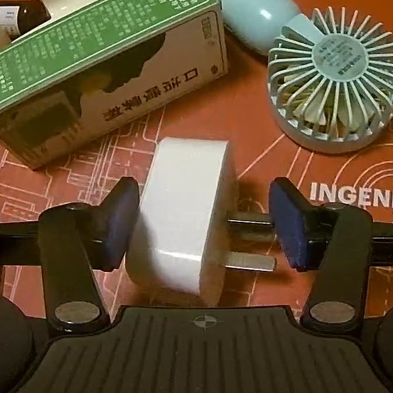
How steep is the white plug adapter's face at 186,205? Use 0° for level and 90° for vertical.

12°

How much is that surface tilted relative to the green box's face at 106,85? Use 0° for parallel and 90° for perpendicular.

83°

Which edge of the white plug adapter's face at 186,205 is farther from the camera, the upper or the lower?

The upper edge

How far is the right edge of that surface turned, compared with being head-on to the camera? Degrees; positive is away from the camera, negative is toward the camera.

-9

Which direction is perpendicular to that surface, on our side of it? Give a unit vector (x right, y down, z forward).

x=-0.12, y=-0.45, z=-0.89

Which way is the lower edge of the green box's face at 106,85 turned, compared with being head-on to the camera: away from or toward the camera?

Away from the camera

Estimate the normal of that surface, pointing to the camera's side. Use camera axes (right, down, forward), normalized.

x=0.43, y=0.84, z=-0.34

